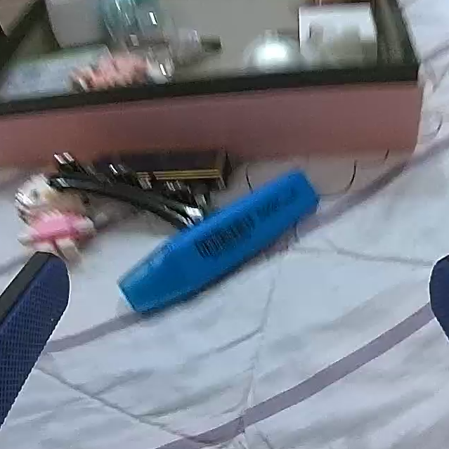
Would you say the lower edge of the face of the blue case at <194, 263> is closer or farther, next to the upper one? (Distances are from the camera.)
Farther
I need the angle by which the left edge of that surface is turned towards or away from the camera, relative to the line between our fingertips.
Towards by 12°
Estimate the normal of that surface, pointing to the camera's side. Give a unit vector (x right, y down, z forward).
[0.16, 0.07, -0.98]
